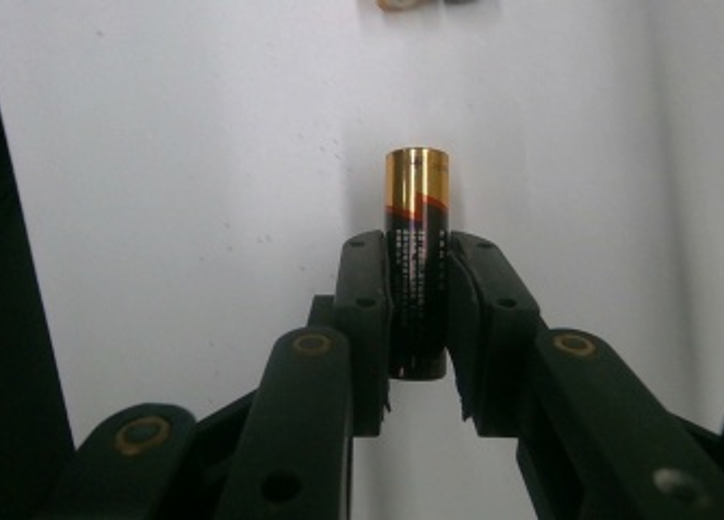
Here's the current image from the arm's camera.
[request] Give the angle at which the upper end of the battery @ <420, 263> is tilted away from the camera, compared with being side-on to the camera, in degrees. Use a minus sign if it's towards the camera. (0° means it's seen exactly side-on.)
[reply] -3
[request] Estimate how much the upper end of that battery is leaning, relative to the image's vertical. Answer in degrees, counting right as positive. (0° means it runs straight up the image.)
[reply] 1
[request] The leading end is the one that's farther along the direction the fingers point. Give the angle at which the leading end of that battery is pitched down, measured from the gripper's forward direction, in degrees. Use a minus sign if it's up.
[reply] -74
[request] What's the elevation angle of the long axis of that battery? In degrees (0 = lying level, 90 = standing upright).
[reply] 2 deg
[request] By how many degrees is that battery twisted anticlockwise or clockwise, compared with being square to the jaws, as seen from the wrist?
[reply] 0 deg
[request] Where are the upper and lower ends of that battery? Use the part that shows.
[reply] <421, 148> and <418, 379>
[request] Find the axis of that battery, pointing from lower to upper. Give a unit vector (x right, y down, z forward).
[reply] (0.01, -1.00, -0.04)
